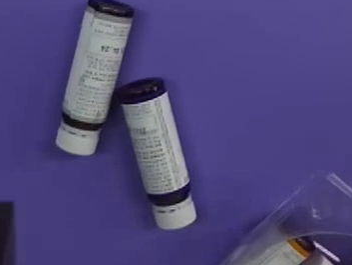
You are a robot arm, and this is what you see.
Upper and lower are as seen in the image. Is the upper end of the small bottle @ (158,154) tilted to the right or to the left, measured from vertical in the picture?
to the left
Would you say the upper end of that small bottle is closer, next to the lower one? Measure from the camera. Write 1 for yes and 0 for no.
1
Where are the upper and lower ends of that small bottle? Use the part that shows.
(138,80) and (178,229)
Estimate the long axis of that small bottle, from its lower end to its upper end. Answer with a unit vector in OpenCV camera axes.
(-0.24, -0.93, -0.28)
